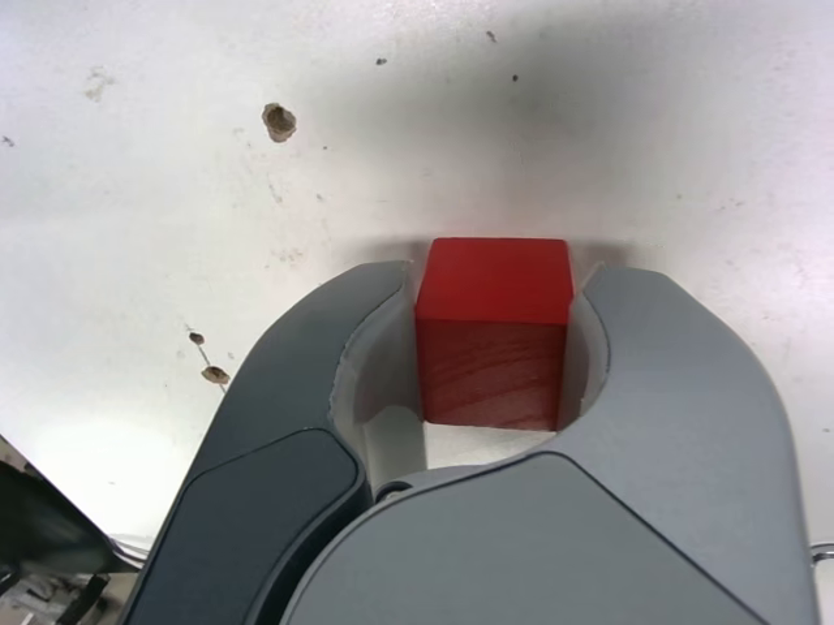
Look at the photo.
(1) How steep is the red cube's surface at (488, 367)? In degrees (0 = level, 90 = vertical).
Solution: 8 deg
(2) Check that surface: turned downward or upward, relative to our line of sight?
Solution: Downward
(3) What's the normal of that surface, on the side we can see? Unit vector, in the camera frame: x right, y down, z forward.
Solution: x=-0.15, y=0.51, z=-0.85
